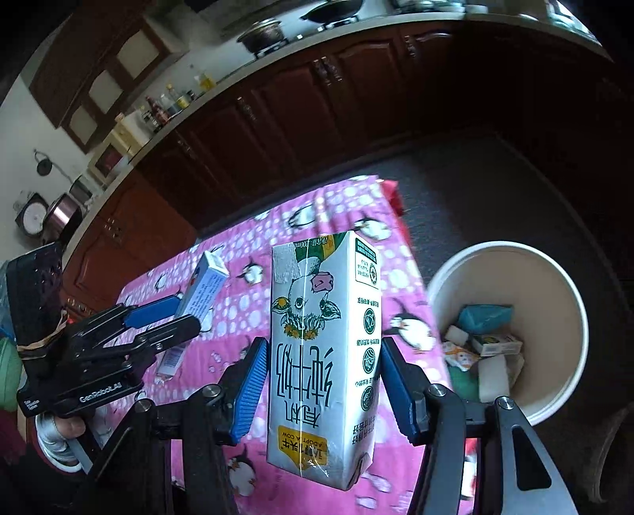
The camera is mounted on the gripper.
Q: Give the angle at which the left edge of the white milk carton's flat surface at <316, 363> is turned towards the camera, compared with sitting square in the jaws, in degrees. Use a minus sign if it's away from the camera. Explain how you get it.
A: Normal (right, down, forward): (-0.52, -0.35, -0.78)
Line between the fingertips: (1.00, 0.00, 0.00)
Result: -31
